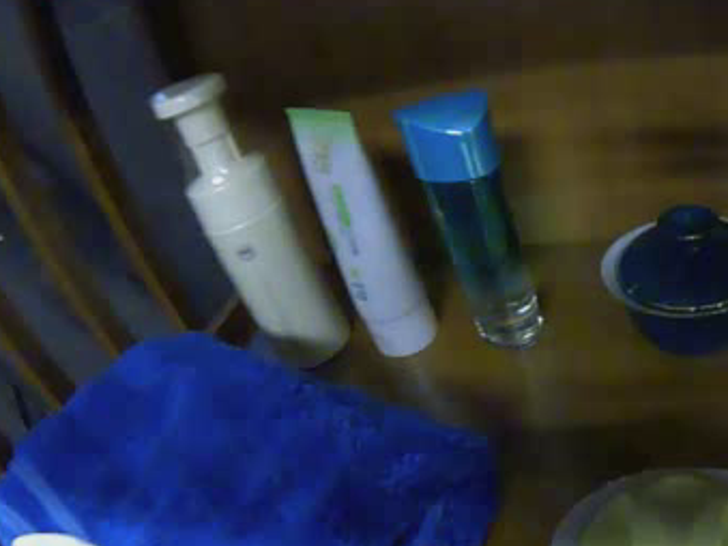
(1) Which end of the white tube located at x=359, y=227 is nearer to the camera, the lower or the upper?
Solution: the upper end
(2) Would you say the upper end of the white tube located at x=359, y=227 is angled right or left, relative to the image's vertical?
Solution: left
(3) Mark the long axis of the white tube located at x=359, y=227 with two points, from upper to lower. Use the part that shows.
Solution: x=315, y=100 and x=413, y=353
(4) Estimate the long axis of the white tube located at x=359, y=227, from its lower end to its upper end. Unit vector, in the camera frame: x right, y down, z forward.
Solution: (-0.33, -0.84, -0.42)
